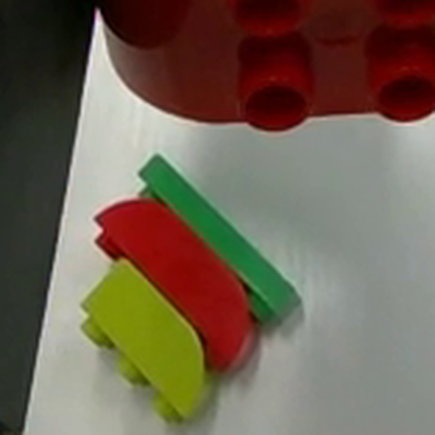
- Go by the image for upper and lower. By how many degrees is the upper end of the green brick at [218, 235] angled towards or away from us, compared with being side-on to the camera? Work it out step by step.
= Ends: upper [147, 161]; lower [292, 310]
Axis, lower to upper (right, down, forward): (-0.70, -0.68, 0.21)
Result: 11° away.
